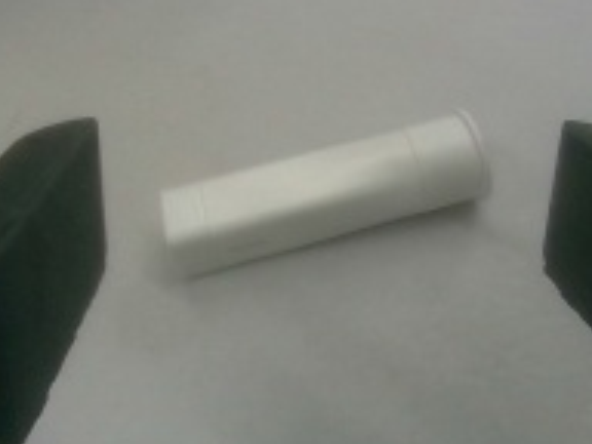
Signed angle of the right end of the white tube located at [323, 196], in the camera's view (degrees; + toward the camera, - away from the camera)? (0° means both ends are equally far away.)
-5
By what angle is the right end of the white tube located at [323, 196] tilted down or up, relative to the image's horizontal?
15 degrees up
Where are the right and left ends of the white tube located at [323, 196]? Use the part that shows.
[486, 151] and [163, 240]
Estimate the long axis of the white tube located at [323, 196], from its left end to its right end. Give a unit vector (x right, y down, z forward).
(0.96, -0.27, 0.03)
